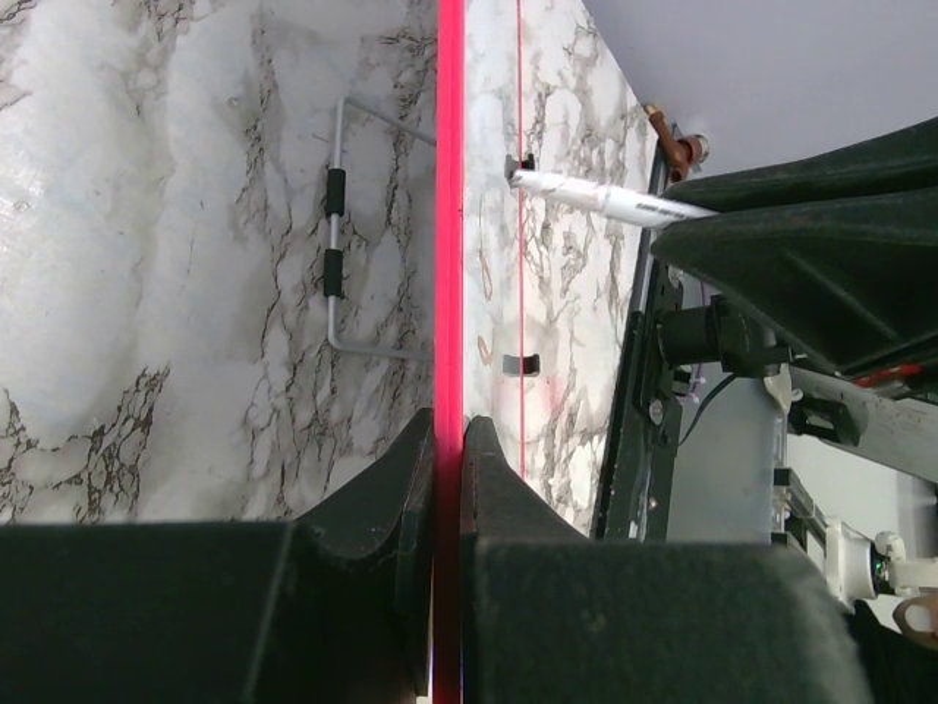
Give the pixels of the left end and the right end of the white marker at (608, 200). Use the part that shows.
(510, 178) and (712, 224)
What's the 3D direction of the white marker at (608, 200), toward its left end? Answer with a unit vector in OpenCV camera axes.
[-0.98, -0.20, -0.04]
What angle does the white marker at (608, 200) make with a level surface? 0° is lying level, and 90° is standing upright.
43°
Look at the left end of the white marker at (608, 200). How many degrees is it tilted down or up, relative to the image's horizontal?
13° up
